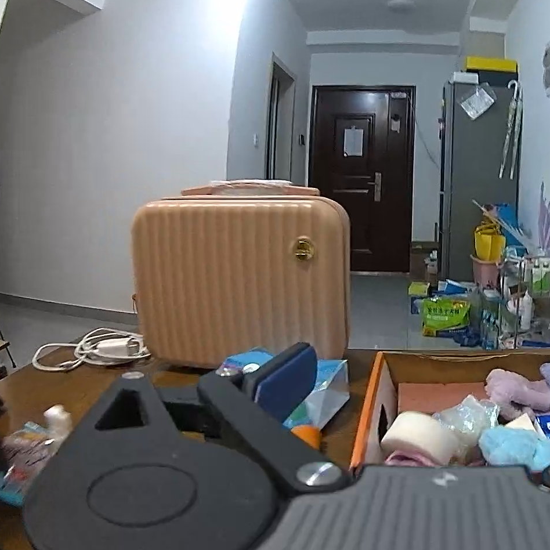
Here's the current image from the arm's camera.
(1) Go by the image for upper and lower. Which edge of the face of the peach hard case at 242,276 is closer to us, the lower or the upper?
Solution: The upper edge.
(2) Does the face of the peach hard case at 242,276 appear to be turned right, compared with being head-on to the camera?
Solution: No.
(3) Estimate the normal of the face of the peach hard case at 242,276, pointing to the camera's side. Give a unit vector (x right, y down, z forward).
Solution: (-0.25, 0.19, -0.95)
